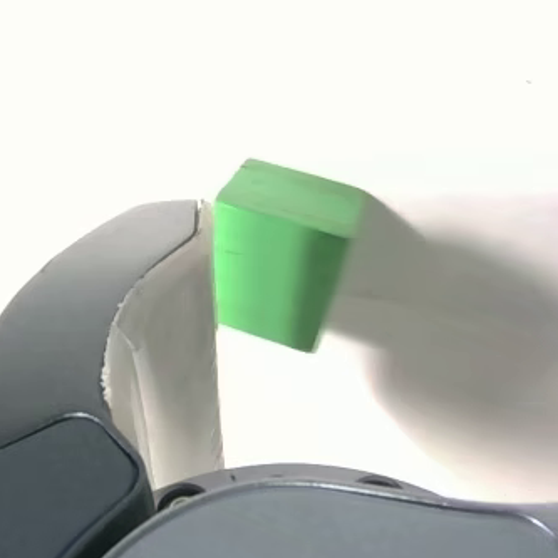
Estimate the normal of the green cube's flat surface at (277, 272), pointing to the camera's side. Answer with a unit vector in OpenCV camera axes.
(-0.22, 0.45, -0.87)
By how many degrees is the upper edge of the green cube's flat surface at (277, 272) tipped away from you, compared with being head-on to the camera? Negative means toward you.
-27
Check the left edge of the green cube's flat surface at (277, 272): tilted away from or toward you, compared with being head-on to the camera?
away
